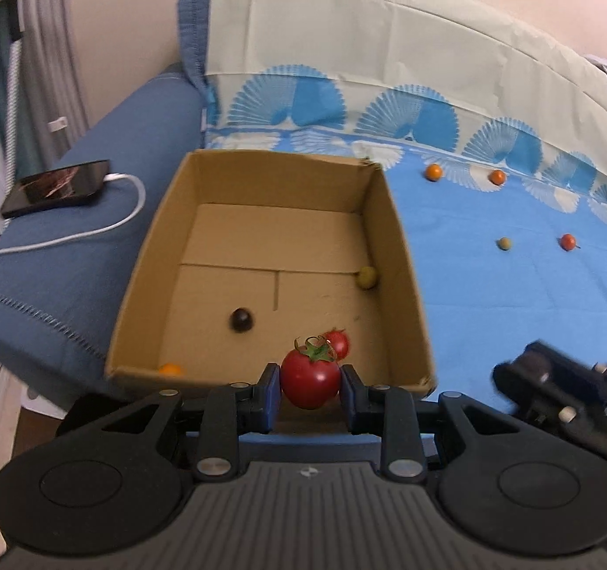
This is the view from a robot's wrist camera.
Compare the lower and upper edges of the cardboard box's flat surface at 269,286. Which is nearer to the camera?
The lower edge.
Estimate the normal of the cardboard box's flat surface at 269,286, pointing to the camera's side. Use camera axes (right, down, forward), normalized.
(0.09, -0.59, -0.80)
